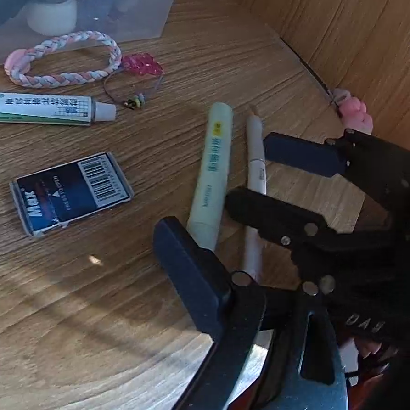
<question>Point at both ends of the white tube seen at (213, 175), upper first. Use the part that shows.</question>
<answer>(220, 102) and (198, 247)</answer>
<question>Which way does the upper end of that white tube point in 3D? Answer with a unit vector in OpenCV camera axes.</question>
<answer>x=0.16, y=-0.84, z=0.52</answer>
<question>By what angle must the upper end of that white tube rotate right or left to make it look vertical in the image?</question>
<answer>Turn it 9° left.</answer>
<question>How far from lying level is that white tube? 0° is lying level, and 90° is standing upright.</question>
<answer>0°.</answer>
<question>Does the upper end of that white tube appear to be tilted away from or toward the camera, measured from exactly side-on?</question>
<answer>Away.</answer>
